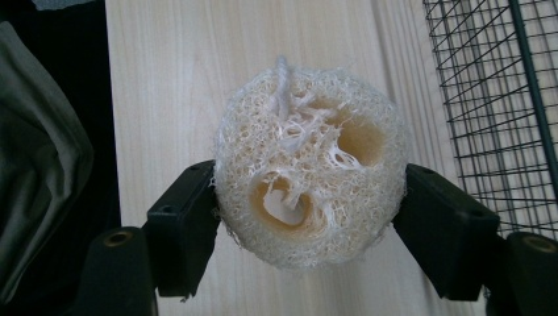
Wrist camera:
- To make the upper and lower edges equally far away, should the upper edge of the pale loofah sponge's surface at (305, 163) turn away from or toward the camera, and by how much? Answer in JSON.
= {"turn": "away", "degrees": 6}
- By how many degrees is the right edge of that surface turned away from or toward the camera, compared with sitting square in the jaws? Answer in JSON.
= {"direction": "away", "degrees": 3}
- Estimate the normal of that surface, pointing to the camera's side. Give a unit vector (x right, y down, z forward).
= (0.06, 0.09, -0.99)
